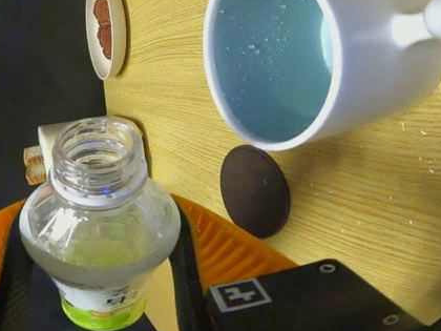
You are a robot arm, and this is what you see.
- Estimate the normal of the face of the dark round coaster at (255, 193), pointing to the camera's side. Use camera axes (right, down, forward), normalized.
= (-0.79, 0.23, -0.57)
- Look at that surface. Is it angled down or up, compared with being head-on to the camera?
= Down
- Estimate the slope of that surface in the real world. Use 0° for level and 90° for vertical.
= 1°
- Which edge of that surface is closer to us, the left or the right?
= The right edge
